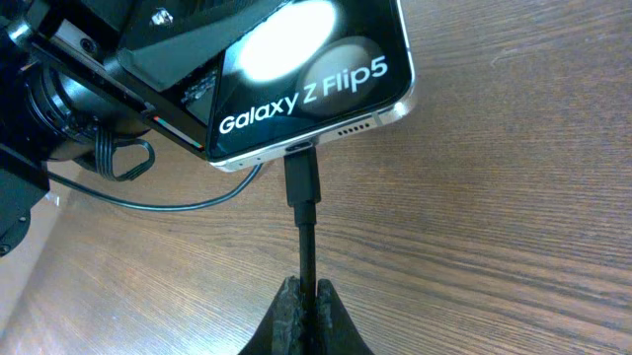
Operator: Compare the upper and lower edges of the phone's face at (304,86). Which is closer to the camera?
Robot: lower
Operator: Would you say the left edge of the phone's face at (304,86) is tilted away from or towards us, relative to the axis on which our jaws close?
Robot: away
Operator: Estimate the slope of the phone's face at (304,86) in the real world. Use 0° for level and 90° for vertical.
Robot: 10 deg
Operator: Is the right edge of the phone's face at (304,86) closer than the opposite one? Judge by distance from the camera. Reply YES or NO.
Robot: YES
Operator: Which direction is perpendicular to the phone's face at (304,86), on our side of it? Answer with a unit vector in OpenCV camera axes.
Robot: x=-0.47, y=-0.33, z=-0.82
